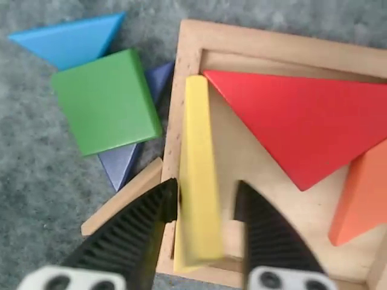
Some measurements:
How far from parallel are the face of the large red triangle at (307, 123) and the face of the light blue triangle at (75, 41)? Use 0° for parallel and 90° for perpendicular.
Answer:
4 degrees
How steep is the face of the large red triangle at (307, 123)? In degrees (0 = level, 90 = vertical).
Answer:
1 degree
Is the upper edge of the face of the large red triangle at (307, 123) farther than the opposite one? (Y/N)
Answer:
N
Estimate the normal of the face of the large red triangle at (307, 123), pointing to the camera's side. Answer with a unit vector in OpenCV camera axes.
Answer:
(-0.09, 0.27, -0.96)
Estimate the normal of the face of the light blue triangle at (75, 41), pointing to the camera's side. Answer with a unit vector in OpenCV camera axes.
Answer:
(-0.08, 0.34, -0.94)
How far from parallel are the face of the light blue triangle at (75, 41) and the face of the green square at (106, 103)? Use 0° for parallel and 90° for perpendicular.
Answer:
5 degrees
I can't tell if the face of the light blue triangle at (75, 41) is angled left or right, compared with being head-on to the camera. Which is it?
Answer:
Left
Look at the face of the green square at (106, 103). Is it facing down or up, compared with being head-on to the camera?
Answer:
Down
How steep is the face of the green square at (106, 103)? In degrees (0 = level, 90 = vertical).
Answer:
1 degree
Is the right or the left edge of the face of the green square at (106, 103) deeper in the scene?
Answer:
The left edge
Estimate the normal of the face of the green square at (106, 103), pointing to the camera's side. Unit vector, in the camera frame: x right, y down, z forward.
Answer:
(-0.12, 0.27, -0.95)
